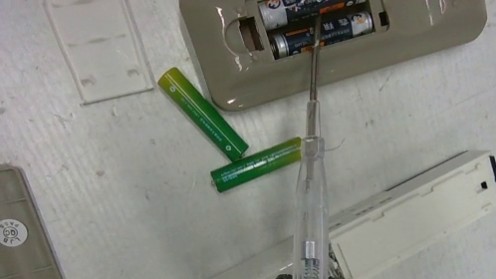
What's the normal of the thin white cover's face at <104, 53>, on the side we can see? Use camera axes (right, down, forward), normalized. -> [0.15, -0.06, -0.99]
